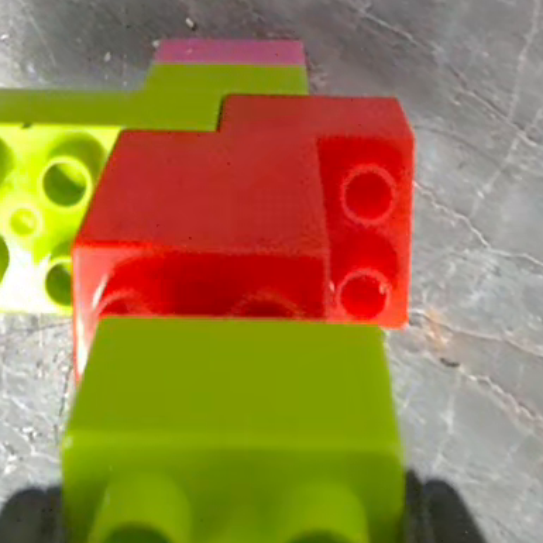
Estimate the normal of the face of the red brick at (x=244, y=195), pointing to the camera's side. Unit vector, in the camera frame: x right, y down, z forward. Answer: x=0.06, y=-0.86, z=-0.51
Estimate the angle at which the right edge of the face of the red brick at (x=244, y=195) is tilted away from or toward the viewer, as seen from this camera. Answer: Away by 7 degrees.
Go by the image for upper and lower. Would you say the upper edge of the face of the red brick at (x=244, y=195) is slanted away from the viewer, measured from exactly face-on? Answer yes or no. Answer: Yes.
